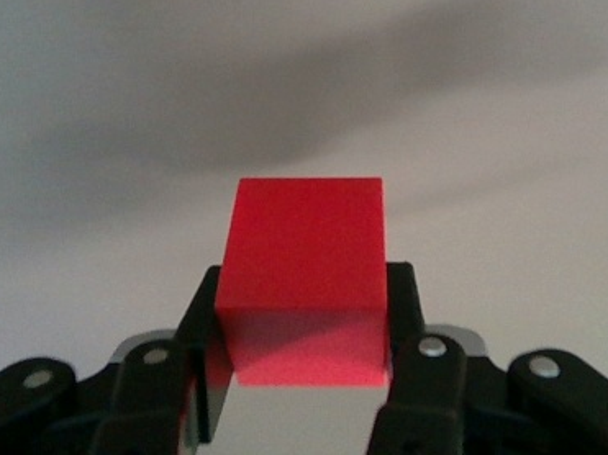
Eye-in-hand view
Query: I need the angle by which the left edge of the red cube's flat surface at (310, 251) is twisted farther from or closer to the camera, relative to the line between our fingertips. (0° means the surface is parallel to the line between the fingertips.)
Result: farther by 1°
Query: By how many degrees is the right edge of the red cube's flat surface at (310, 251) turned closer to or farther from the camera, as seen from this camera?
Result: closer by 5°
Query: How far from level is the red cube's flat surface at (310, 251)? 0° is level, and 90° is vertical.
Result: 90°
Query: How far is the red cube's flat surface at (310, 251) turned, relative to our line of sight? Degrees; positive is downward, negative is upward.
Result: -35
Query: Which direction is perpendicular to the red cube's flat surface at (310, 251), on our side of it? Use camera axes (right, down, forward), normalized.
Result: x=-0.07, y=-0.60, z=-0.80
